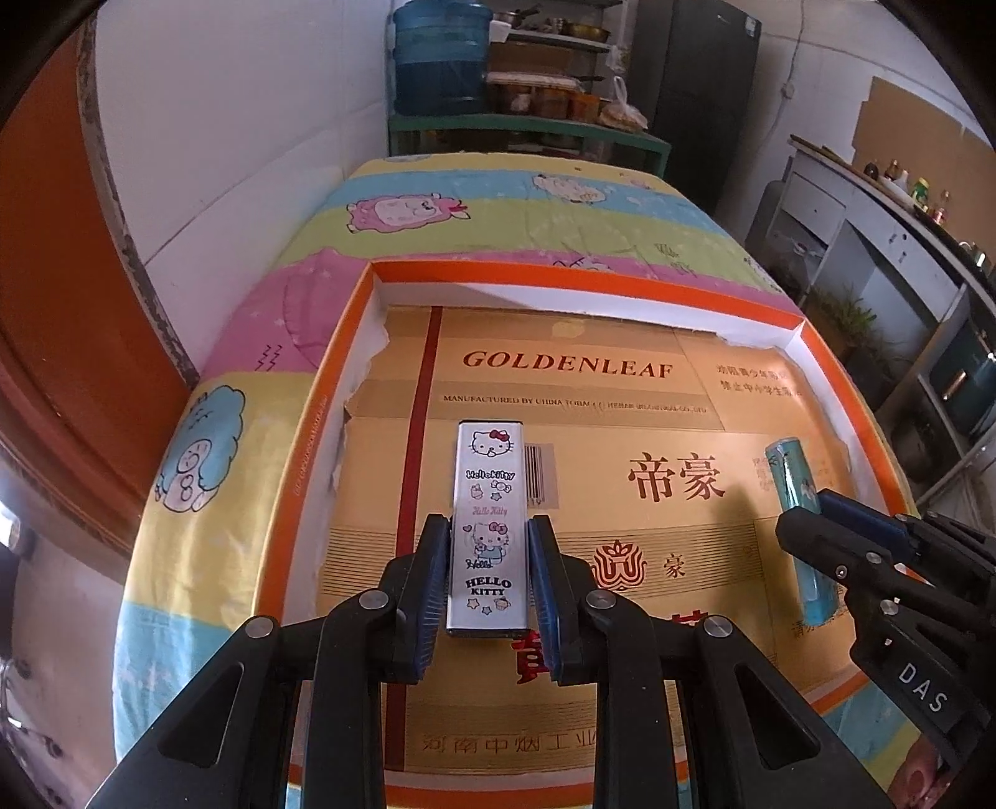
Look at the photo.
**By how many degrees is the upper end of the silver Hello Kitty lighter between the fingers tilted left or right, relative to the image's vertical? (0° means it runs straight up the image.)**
0°

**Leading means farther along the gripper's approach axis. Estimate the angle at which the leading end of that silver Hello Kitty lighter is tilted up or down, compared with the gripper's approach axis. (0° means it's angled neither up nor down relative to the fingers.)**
35° up

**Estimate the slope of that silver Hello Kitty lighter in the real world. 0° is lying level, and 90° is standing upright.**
2°

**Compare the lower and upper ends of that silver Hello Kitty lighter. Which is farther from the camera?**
upper

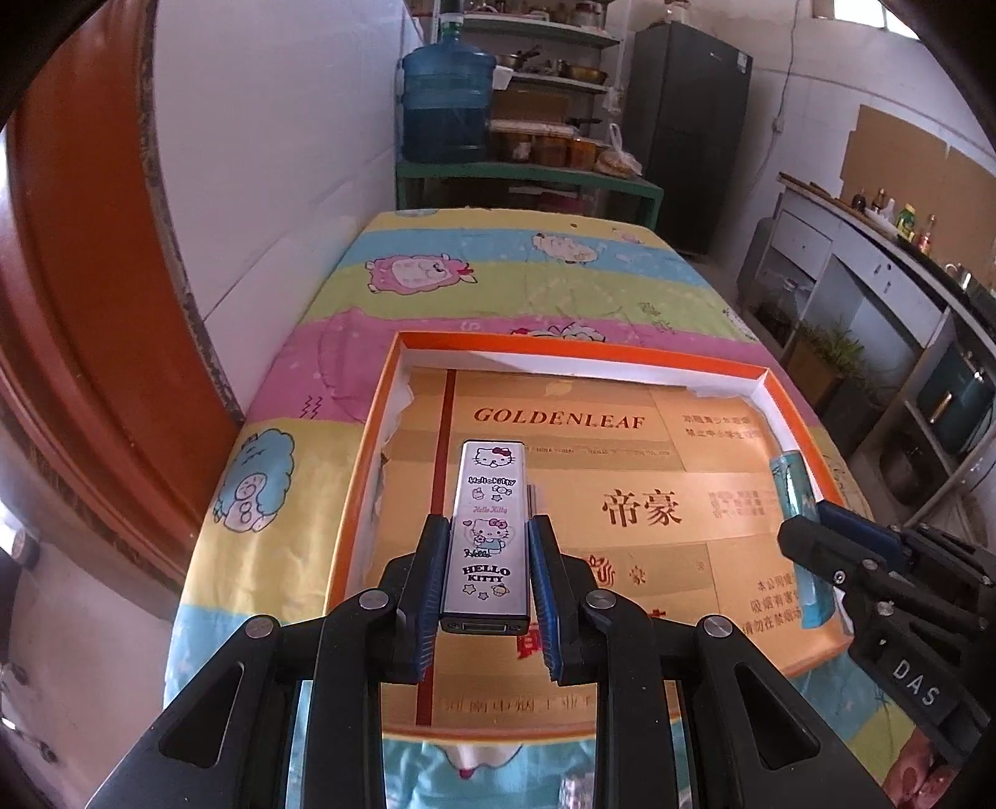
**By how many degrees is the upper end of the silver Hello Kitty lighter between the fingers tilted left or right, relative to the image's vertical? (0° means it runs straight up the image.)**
3° right

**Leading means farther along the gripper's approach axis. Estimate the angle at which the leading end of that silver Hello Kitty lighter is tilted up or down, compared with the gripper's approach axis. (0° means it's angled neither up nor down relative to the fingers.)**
24° up

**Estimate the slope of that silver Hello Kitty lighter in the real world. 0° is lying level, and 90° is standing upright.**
7°

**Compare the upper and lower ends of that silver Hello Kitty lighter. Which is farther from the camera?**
upper

